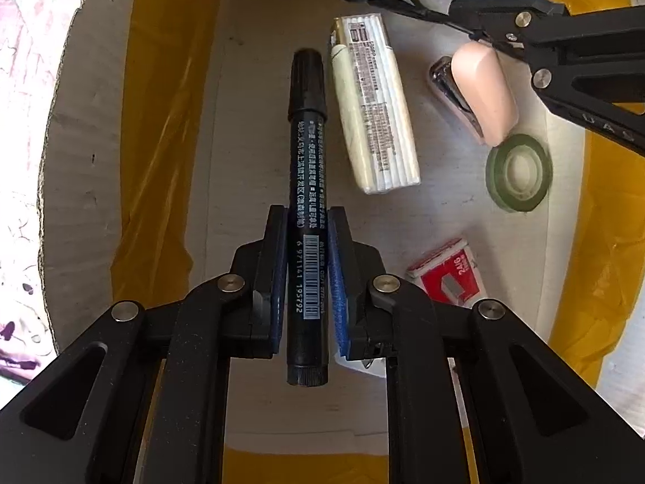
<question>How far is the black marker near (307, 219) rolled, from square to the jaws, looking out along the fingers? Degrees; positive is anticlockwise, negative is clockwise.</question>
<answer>0</answer>
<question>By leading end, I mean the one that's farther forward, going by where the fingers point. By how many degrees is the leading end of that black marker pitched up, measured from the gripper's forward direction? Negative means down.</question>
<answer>53</answer>
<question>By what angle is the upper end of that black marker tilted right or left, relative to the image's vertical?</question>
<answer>0°.</answer>
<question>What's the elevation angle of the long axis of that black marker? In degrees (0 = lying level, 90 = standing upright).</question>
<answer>11°.</answer>
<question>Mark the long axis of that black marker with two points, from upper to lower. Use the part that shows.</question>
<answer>(308, 49) and (306, 386)</answer>
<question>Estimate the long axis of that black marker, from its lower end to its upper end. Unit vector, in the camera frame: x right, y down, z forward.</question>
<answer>[0.00, -1.00, 0.05]</answer>
